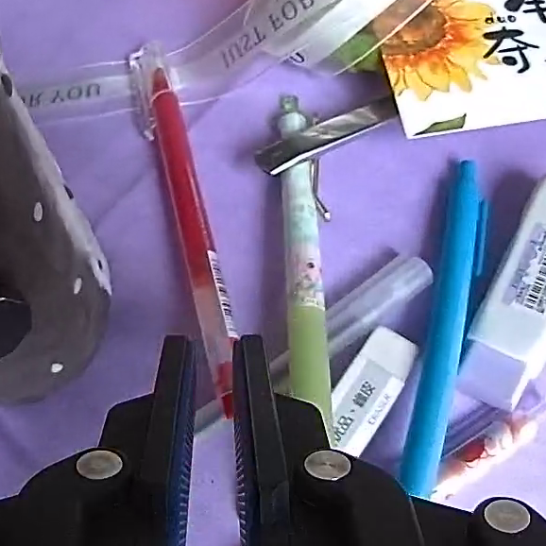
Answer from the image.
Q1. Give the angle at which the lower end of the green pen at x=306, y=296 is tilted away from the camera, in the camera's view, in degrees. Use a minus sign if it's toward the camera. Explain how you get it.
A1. Ends: lower x=311, y=429; upper x=297, y=162
Axis, upper to lower (right, down, forward): x=0.02, y=0.86, z=-0.50
Result: -29

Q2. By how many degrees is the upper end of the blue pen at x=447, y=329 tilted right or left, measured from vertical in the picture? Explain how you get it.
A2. Ends: upper x=470, y=160; lower x=409, y=495
Result: 10 degrees right

